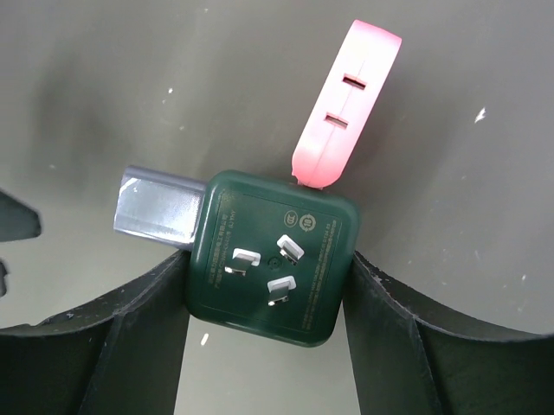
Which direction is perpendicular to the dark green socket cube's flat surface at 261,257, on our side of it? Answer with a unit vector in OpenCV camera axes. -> [-0.05, 0.07, -1.00]
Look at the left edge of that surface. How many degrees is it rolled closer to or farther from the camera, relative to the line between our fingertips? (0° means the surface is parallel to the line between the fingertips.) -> 4 degrees farther from the camera.
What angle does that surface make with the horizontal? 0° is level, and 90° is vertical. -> 10 degrees.
